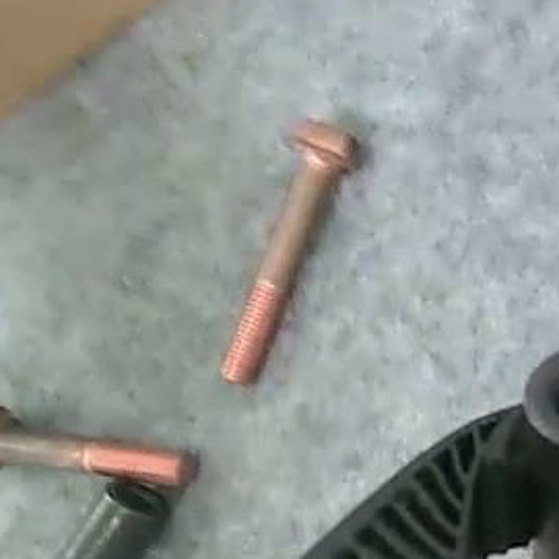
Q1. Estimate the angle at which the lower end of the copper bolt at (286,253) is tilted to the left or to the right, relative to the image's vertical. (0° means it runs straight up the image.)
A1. To the left by 21 deg.

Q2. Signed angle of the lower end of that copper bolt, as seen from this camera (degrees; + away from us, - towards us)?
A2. 3

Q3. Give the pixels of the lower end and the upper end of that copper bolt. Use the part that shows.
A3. (235,383) and (334,127)

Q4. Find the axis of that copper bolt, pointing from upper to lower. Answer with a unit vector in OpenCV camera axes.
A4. x=-0.34, y=0.94, z=0.08

